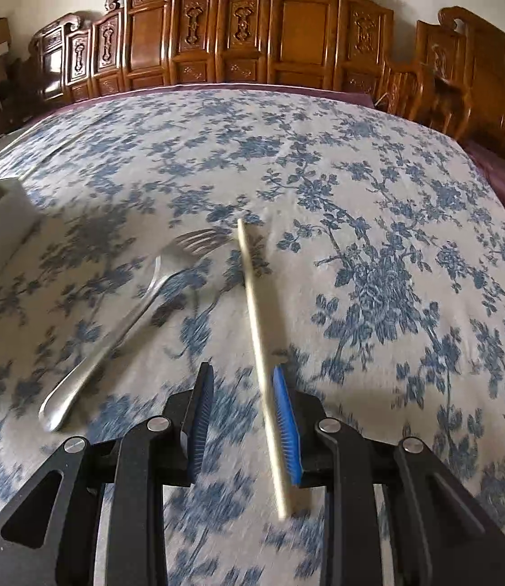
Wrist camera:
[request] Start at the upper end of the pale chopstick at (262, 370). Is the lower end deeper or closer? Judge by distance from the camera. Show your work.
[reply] Ends: lower (284, 519); upper (239, 219)
Axis, upper to lower (right, down, forward): (0.13, 0.83, -0.55)
Result: closer
